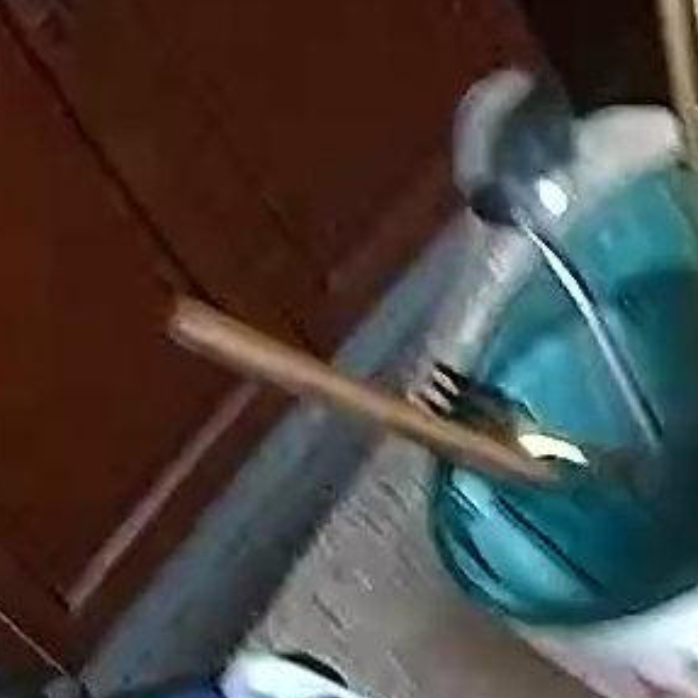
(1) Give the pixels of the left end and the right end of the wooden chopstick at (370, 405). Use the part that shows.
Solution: (169, 314) and (575, 489)
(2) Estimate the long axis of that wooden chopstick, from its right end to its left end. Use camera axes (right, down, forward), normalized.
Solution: [-0.86, -0.37, -0.35]
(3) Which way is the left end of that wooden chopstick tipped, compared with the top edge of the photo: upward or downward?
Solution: upward
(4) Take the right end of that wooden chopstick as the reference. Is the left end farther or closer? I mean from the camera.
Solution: closer
